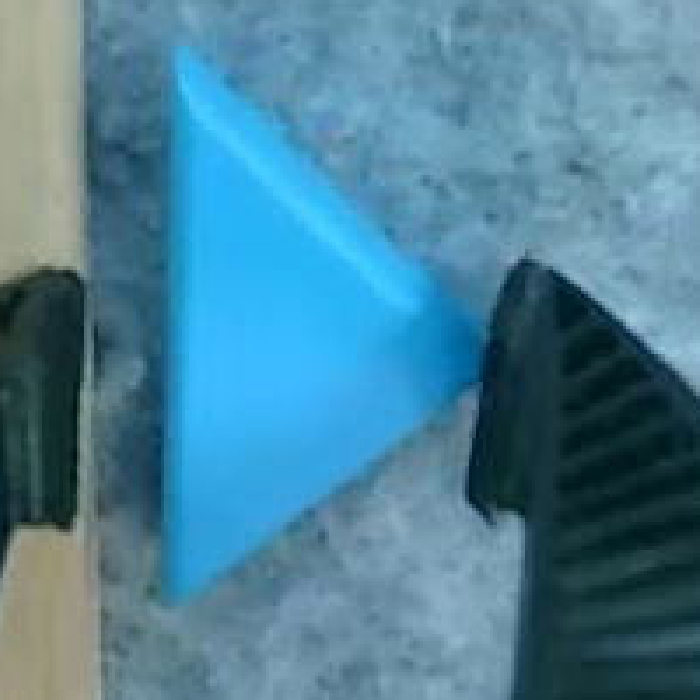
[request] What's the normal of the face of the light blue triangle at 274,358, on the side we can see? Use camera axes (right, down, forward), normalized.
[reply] x=0.05, y=0.51, z=-0.86
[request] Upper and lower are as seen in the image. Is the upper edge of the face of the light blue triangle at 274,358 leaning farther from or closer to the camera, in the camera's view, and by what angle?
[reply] closer by 31 degrees
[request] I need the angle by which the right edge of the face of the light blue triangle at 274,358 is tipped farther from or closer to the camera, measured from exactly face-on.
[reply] 0 degrees
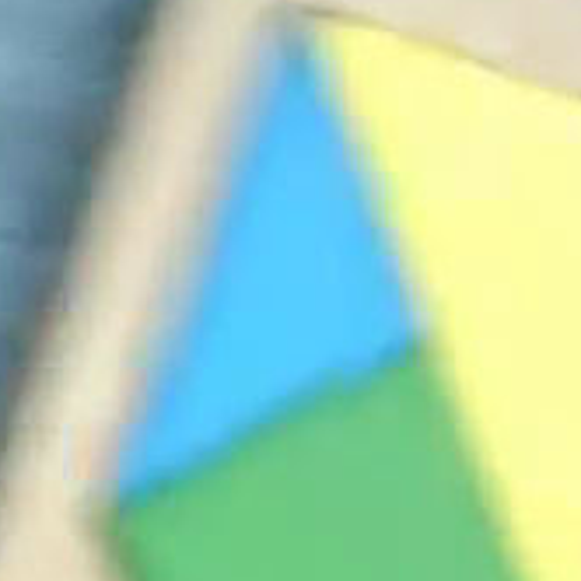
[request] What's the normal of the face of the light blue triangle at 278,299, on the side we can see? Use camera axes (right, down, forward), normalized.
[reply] x=0.39, y=0.07, z=-0.92
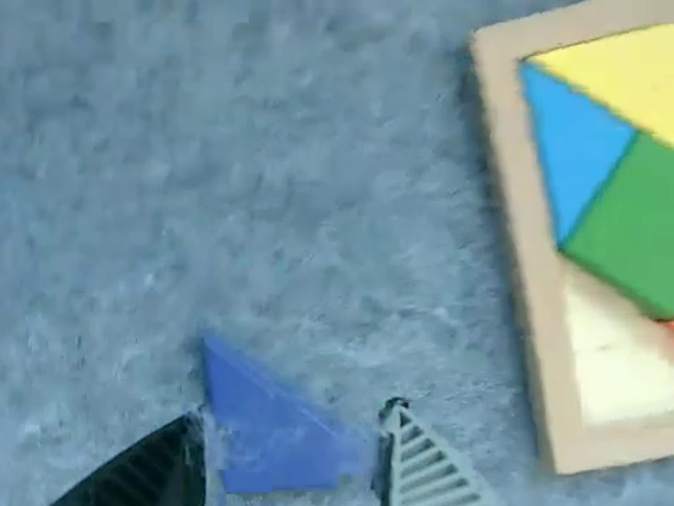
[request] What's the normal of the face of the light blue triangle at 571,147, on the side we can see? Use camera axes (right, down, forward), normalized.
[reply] x=0.11, y=-0.02, z=-0.99
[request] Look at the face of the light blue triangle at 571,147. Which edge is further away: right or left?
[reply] right
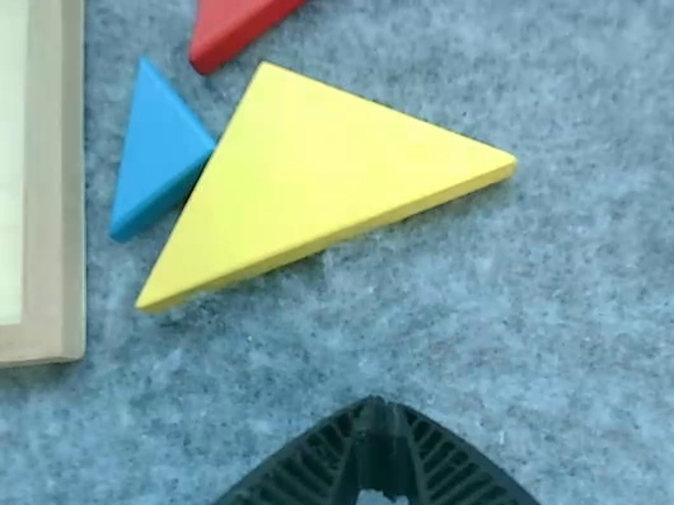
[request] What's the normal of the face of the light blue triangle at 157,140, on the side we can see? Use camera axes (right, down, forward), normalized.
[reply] x=-0.22, y=-0.26, z=-0.94
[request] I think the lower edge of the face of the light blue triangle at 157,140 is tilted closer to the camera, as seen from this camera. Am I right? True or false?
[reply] true
